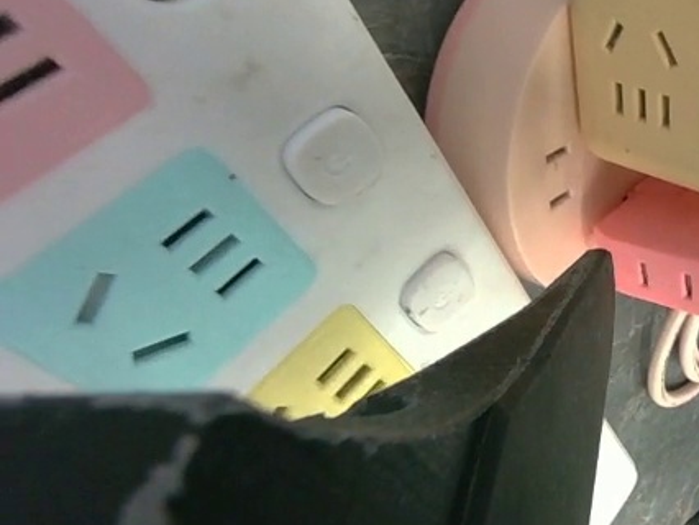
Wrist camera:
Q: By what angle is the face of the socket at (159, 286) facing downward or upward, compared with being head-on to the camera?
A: down by 27 deg
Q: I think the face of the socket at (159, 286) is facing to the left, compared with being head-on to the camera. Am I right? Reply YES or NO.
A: NO
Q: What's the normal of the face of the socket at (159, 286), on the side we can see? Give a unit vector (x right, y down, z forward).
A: (0.52, 0.41, -0.75)
